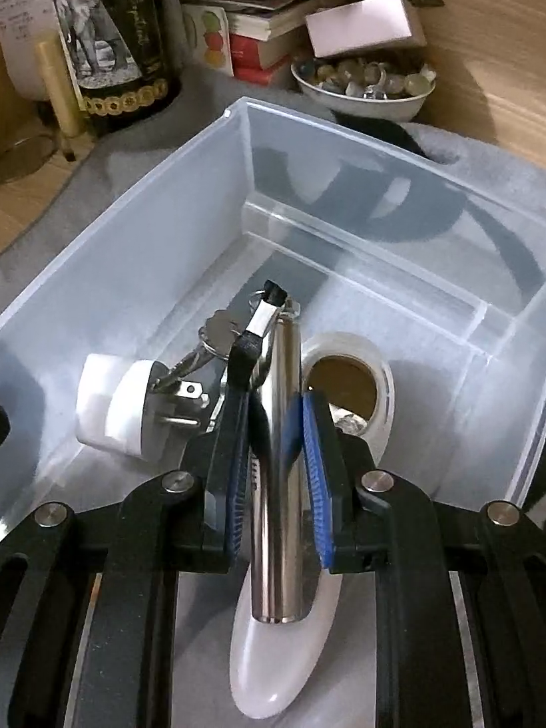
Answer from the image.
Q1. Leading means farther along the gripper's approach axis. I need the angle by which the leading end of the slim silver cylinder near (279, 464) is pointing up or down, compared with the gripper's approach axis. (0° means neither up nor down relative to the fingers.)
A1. 56° up

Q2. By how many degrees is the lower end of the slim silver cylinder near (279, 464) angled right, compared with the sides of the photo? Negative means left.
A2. -2

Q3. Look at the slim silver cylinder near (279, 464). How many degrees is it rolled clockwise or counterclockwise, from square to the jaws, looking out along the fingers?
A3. 2° clockwise

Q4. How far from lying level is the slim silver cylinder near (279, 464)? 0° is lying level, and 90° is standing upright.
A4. 12°

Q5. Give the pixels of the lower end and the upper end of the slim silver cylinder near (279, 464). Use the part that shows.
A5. (273, 623) and (284, 302)

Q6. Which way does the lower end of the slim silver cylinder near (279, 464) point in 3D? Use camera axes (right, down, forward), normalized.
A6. (-0.03, 0.98, -0.19)

